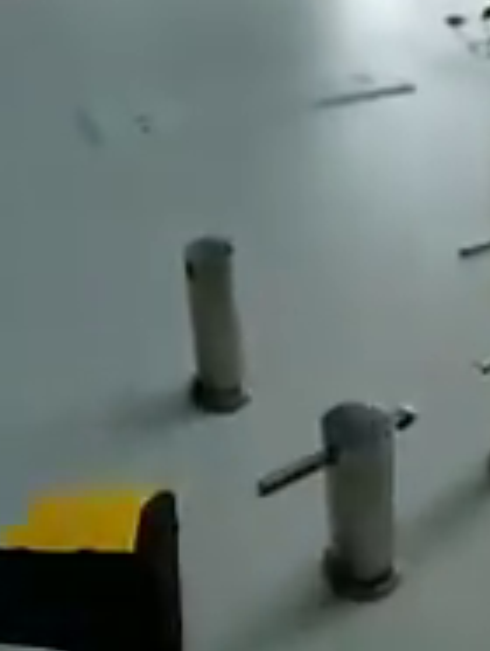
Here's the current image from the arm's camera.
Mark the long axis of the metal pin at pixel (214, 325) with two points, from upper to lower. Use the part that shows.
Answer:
(208, 239) and (224, 411)
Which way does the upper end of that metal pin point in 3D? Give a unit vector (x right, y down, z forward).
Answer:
[-0.04, -0.82, -0.57]
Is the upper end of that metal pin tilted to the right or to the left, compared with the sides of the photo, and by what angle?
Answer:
5° left
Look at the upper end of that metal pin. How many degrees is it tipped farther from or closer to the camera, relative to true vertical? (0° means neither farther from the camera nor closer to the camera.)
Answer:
1° farther
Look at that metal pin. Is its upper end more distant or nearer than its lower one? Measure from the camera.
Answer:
Nearer
